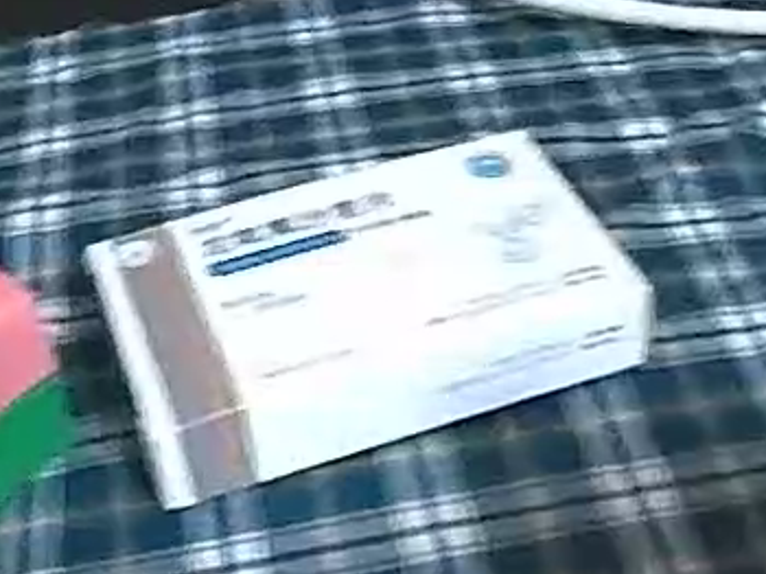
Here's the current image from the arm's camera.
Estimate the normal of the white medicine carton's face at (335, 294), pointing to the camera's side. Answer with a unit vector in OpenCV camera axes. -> (-0.06, -0.77, -0.64)
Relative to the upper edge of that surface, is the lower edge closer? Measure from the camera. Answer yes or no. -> yes
